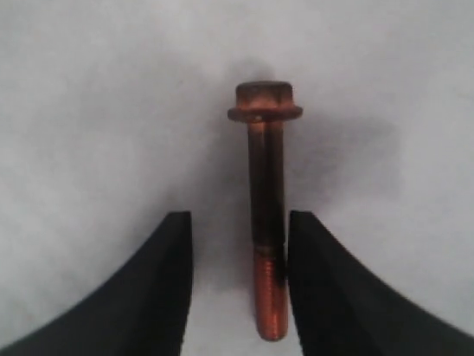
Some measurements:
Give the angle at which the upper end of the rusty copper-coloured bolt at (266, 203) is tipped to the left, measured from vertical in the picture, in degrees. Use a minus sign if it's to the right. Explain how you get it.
Ends: upper (261, 81); lower (272, 340)
Result: 2
